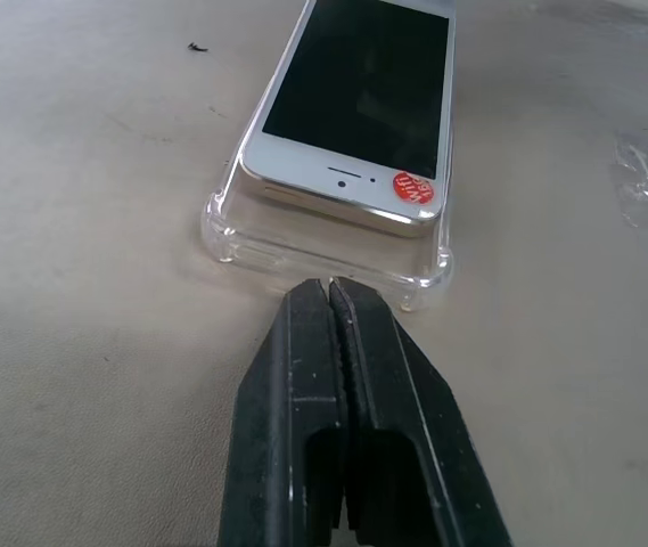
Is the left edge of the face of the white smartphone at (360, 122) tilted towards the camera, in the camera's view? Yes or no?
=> Yes
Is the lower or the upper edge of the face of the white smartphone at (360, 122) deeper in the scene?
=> Upper
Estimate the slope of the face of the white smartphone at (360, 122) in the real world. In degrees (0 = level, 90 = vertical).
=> 6°
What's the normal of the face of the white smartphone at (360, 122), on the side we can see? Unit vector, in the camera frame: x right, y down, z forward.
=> [0.17, -0.50, -0.85]
